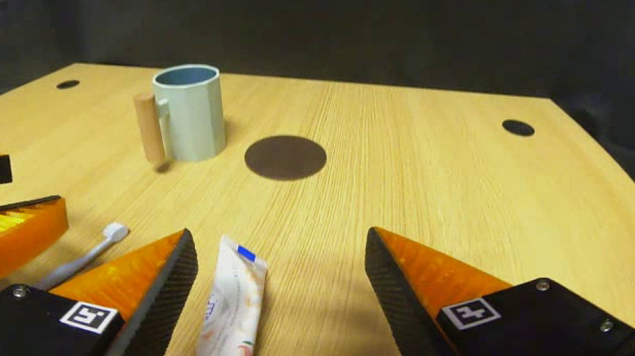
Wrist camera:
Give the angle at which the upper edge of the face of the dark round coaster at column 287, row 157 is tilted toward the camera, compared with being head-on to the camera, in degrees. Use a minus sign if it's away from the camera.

-53

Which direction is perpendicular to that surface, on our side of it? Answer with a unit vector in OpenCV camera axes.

[0.03, -0.75, -0.66]

